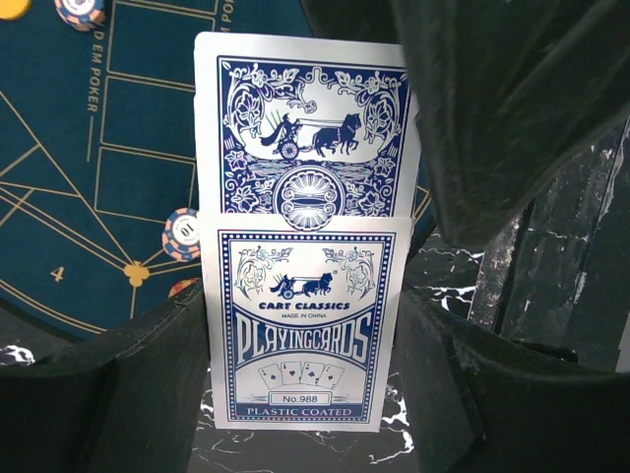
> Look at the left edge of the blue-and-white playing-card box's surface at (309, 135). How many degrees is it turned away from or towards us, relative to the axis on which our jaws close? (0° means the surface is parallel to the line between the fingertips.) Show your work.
Normal (right, down, forward): [0.05, 0.36, -0.93]
Line between the fingertips: [1.00, 0.01, 0.02]
Result: Towards us by 2 degrees
